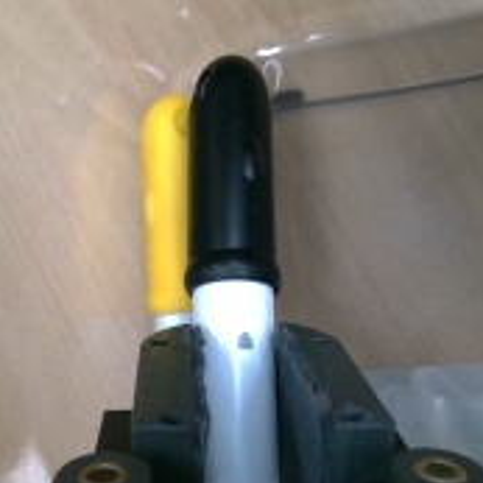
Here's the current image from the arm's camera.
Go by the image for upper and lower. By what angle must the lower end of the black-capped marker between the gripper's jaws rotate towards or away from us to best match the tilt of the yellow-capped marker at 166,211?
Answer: turn it 9 deg away from us
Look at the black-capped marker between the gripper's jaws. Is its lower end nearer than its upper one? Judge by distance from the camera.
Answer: yes
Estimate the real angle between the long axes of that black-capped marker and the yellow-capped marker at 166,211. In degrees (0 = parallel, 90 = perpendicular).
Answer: 9 deg
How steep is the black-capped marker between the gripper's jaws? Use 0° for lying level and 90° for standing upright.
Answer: 6 deg
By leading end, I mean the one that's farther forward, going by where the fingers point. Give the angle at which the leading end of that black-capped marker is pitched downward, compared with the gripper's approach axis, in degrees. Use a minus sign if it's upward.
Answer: -66
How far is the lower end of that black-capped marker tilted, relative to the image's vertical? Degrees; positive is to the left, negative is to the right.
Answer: 0
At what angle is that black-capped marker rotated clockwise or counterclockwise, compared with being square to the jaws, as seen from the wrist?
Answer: 0 deg
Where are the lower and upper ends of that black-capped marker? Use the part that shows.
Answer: 230,290 and 230,57
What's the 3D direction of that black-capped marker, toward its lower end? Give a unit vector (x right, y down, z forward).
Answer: [0.01, 0.97, -0.26]
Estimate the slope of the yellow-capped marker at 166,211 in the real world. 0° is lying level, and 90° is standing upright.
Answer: 3 deg
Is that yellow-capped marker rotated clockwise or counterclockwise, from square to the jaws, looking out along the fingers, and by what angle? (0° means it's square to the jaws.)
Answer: 1 deg CCW
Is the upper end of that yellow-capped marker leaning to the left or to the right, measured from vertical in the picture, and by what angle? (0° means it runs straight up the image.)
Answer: 0 deg
